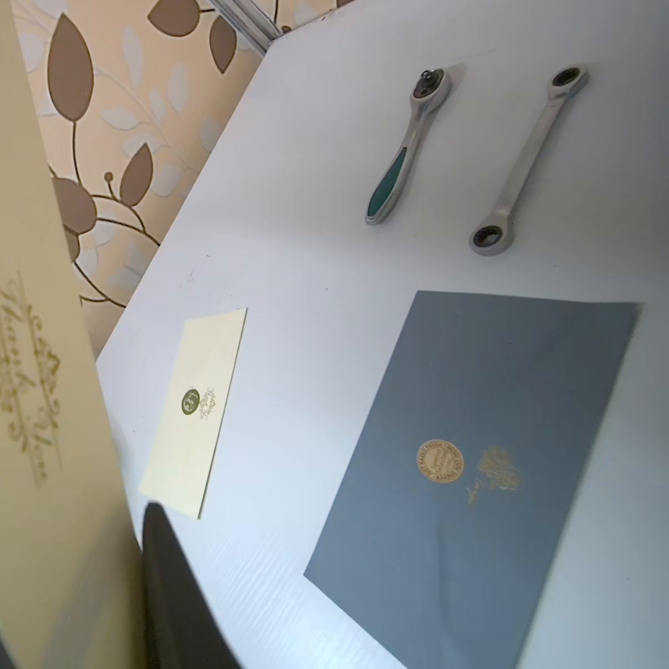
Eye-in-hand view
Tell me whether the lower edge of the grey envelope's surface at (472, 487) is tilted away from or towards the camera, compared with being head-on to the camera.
towards
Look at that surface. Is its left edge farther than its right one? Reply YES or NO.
YES
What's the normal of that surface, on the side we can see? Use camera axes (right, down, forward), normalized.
[-0.54, -0.40, -0.74]
